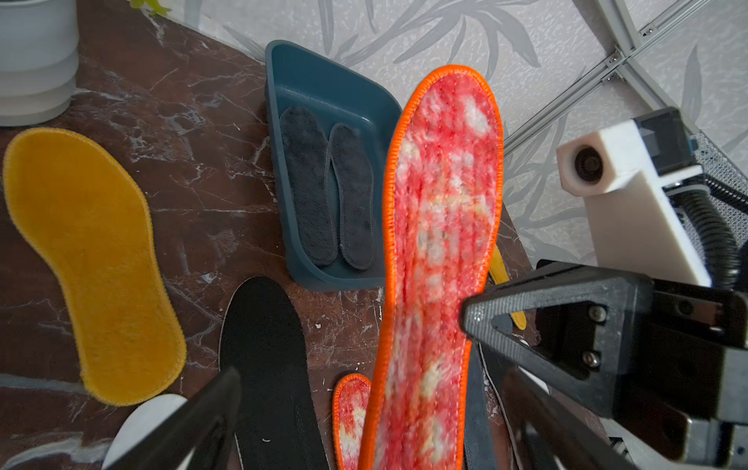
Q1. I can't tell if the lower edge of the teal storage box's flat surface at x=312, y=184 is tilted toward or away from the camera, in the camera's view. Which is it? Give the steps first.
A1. Normal (right, down, forward): x=0.56, y=-0.43, z=-0.71
Result: Toward the camera

